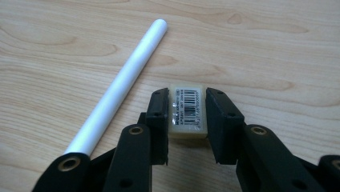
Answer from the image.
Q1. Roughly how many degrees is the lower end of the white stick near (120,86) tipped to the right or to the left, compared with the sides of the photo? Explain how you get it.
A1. Ends: lower (74,158); upper (164,20)
Result: 33° left

